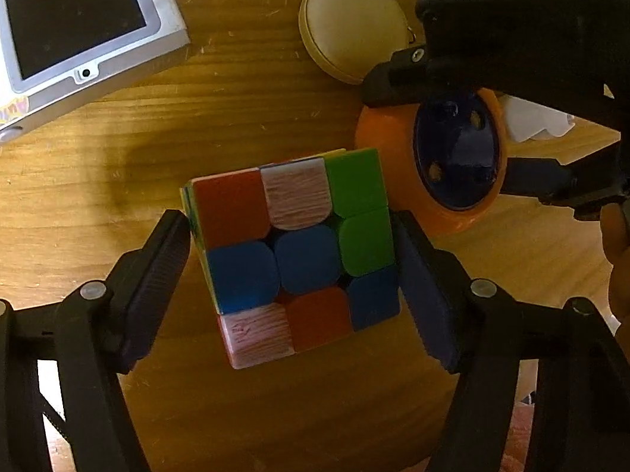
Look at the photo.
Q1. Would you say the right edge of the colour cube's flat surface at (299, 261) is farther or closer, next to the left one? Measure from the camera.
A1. Farther.

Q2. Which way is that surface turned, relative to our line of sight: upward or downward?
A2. Downward.

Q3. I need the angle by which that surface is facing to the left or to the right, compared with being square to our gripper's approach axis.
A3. 15 degrees to the right.

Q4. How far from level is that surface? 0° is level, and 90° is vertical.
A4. 4 degrees.

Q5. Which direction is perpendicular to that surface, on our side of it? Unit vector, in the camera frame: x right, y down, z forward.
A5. [0.33, 0.14, -0.93]

